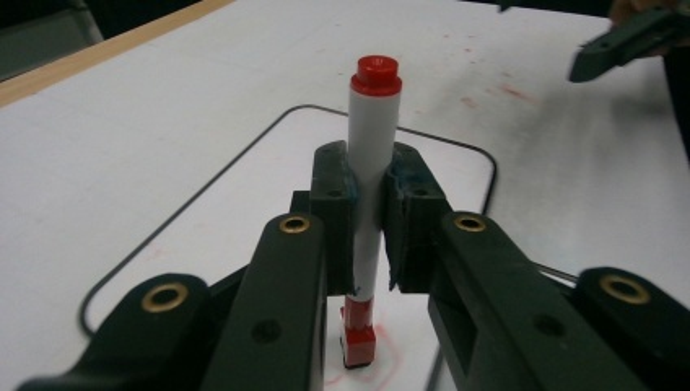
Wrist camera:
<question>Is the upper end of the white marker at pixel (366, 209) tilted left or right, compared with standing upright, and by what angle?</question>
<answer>0 degrees</answer>
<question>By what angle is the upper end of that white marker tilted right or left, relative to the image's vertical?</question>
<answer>3 degrees right</answer>
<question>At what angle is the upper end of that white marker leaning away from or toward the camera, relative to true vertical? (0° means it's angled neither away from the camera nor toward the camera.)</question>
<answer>18 degrees away from the camera</answer>
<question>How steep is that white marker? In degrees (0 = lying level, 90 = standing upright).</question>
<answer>72 degrees</answer>
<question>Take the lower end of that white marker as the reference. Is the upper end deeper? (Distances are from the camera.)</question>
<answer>No</answer>
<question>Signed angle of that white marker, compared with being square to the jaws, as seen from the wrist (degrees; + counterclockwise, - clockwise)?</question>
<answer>-1</answer>
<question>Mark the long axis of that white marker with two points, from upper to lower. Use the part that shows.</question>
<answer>(376, 55) and (357, 368)</answer>
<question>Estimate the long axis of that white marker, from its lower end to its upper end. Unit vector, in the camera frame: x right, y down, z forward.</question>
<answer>x=0.02, y=-0.89, z=-0.45</answer>
